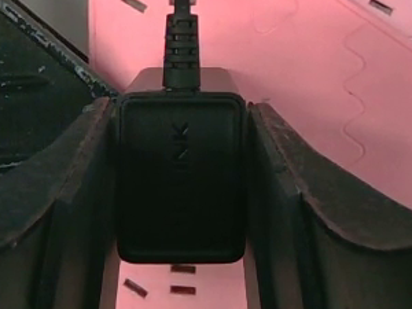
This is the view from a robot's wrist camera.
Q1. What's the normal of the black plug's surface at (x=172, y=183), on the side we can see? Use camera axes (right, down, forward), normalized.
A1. (0.02, 0.16, -0.99)

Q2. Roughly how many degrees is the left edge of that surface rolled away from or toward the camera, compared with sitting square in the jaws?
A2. 0°

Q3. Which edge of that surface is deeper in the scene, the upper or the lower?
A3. the lower edge

